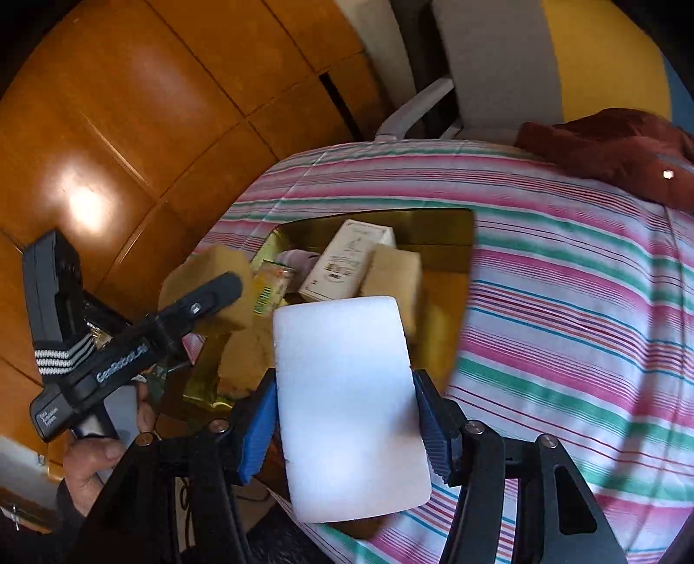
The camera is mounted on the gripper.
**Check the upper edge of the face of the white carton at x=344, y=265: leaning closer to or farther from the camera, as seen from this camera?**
farther from the camera

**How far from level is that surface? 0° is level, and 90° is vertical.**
9 deg

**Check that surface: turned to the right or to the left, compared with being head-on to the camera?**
to the left

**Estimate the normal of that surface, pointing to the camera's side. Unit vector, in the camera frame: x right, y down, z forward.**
x=-0.32, y=-0.54, z=-0.78

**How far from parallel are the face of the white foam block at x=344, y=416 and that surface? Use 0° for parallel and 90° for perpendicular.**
22 deg

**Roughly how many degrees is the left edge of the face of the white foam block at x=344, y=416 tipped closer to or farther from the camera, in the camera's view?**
closer to the camera by 2 deg

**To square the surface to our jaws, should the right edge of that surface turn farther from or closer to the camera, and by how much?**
turn it closer to the camera by 2 deg

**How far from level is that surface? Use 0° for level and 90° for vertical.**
30 deg

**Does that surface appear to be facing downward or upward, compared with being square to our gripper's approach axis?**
upward

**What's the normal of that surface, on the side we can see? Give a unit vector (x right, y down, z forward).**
x=0.03, y=-0.48, z=-0.88

